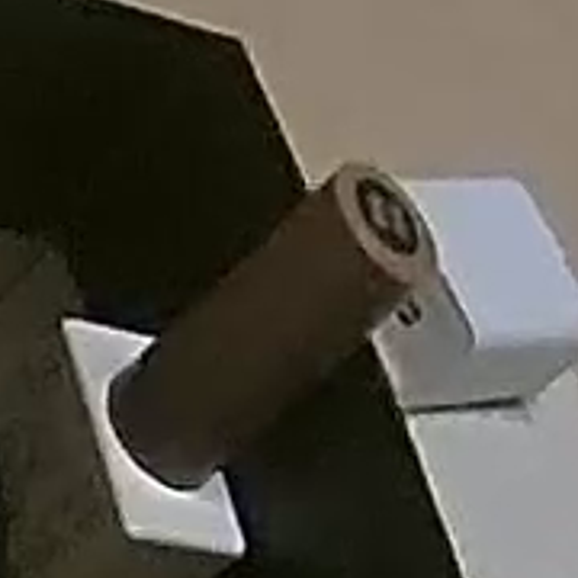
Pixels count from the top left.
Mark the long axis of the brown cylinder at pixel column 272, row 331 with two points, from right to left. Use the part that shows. column 410, row 197 and column 131, row 462
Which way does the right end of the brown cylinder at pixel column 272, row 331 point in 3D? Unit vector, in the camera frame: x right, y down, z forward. [0.63, -0.57, -0.53]
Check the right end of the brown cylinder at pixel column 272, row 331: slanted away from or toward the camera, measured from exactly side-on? Toward
